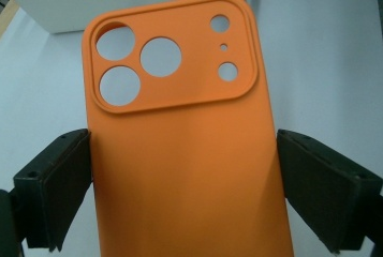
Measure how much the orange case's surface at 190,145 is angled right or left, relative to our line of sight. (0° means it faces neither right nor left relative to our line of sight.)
4° right

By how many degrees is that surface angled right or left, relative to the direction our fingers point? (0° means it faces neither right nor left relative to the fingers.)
4° left

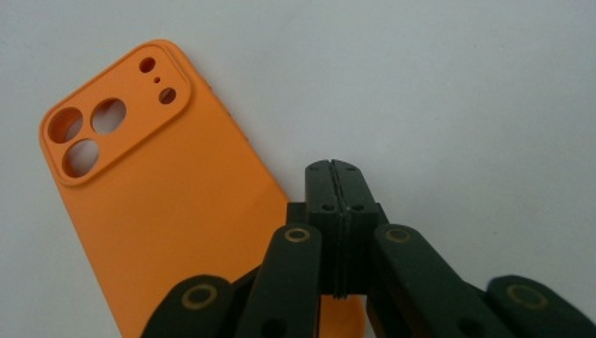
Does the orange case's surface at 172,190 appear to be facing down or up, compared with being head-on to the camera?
up

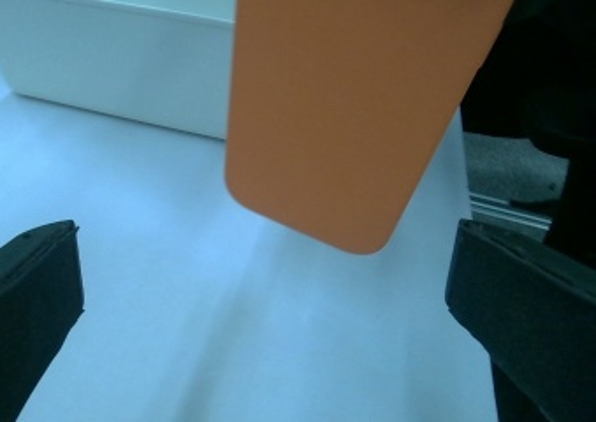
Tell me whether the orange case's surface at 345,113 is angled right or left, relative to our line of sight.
left

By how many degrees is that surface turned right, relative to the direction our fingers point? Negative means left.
-30

